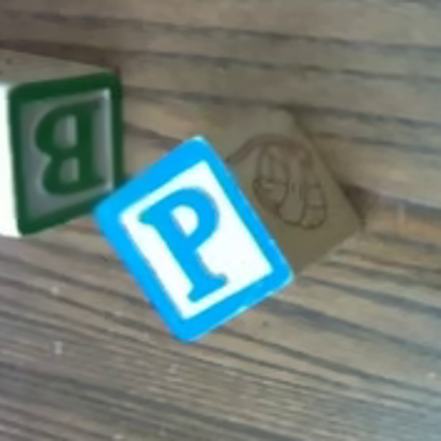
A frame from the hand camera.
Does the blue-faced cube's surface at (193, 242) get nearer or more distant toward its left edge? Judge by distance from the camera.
More distant.
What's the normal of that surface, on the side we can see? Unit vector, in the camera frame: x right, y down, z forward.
(-0.54, 0.28, -0.79)
